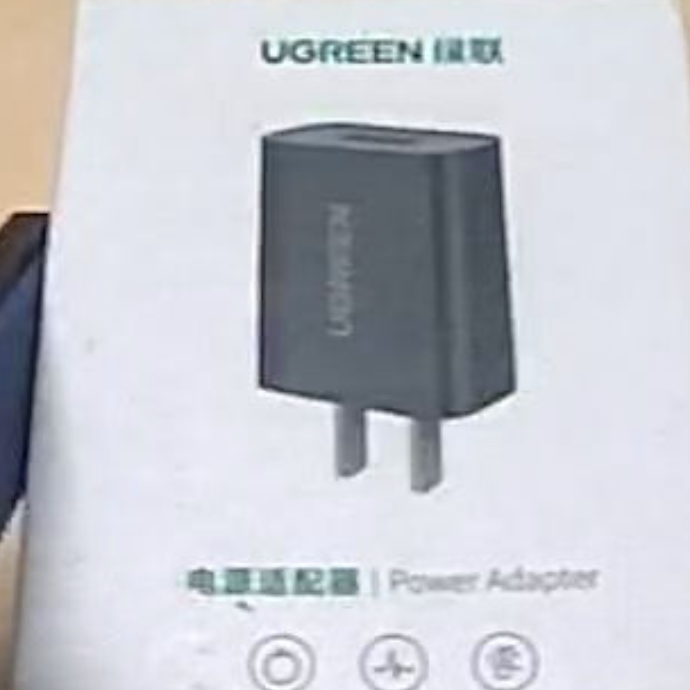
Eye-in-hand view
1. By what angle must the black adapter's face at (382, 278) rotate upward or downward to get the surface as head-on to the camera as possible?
Turn it down by 28°.
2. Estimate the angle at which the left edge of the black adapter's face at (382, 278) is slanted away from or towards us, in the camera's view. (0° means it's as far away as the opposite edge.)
Away by 1°.
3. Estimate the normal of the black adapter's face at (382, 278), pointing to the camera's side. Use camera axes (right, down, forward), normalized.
(-0.04, -0.43, -0.90)
